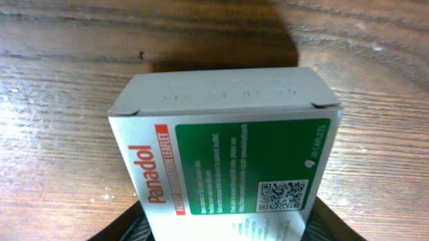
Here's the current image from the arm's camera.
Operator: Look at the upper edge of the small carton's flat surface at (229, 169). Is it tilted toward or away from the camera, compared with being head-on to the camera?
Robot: toward the camera
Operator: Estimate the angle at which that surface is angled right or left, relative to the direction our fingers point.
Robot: right by 1°
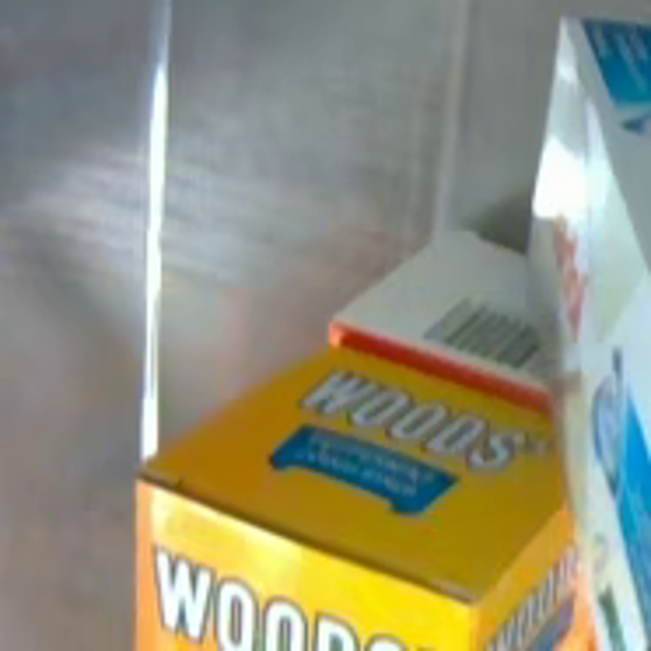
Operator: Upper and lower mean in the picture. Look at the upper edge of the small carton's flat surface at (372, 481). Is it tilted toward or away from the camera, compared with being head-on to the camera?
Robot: away from the camera
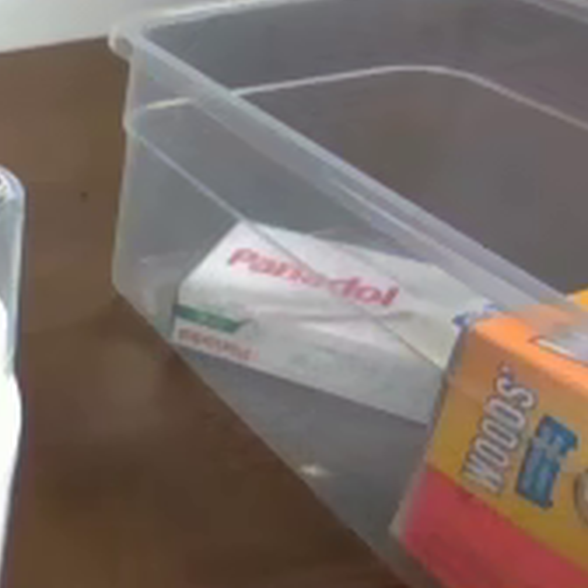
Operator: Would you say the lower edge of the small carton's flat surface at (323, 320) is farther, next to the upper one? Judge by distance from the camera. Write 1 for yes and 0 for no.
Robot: 1
